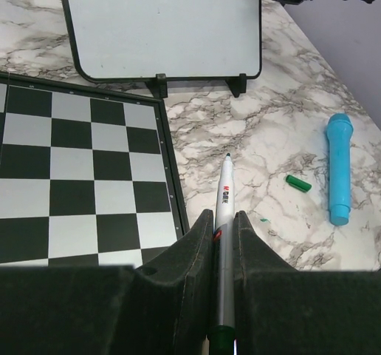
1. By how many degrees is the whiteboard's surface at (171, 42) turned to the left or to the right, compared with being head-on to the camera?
31 degrees to the right
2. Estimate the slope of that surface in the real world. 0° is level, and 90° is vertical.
44 degrees
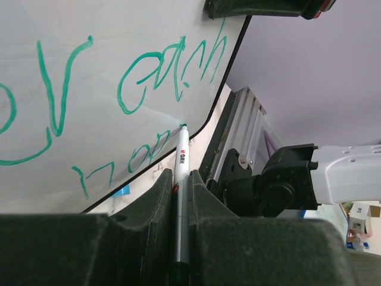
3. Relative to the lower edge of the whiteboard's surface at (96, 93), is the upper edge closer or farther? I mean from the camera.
closer
